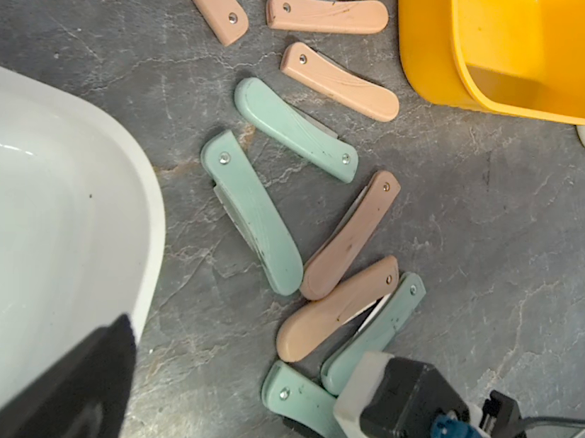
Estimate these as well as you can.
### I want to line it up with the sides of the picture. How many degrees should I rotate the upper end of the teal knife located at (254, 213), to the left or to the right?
turn it 28° to the right

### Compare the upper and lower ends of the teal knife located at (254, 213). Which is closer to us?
the upper end

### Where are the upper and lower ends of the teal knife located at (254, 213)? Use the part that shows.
(213, 137) and (296, 291)

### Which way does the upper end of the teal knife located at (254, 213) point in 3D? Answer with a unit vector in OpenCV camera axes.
(-0.46, -0.79, -0.40)

